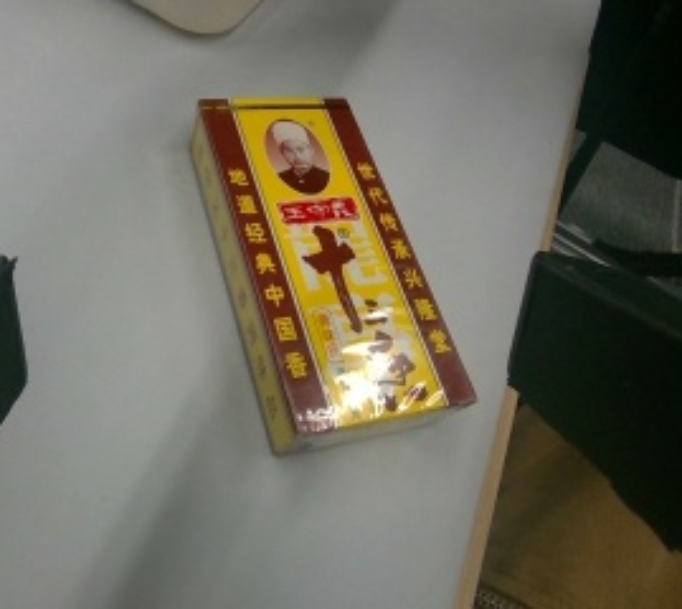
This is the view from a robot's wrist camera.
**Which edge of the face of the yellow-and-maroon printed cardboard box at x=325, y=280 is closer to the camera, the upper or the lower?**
Lower.

